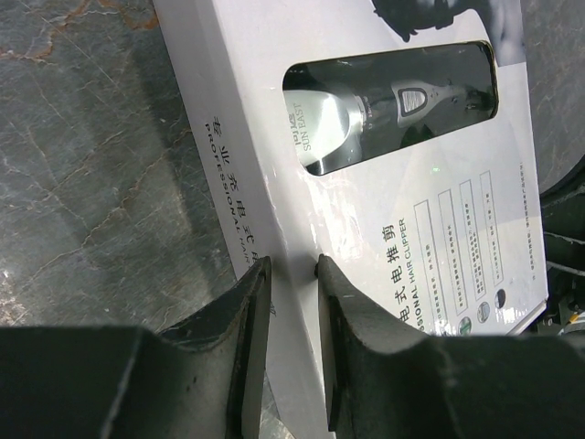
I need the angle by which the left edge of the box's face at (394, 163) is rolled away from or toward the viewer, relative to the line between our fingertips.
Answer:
32 deg toward
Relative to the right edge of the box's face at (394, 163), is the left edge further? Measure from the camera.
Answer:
no
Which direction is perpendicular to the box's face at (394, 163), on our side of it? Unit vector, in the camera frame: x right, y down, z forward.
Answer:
x=0.51, y=0.04, z=-0.86
